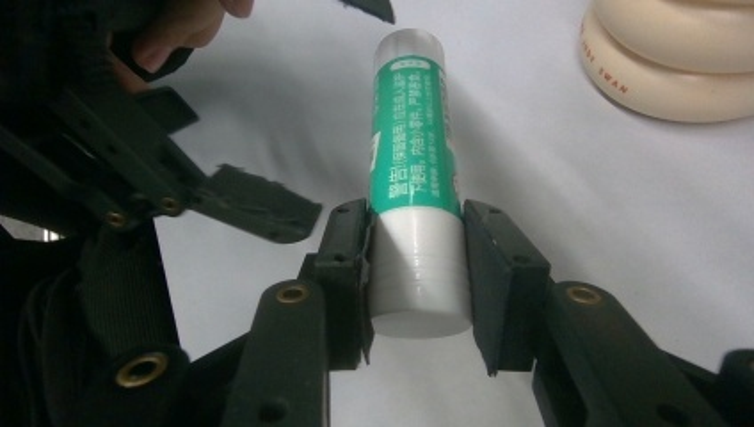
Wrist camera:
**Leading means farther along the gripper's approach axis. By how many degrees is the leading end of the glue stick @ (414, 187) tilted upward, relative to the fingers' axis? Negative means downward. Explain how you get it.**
Ends: upper (404, 30); lower (424, 337)
Axis, lower to upper (right, down, forward): [-0.01, -0.87, 0.50]
Fingers: [-0.01, -0.31, 0.95]
Result: 42

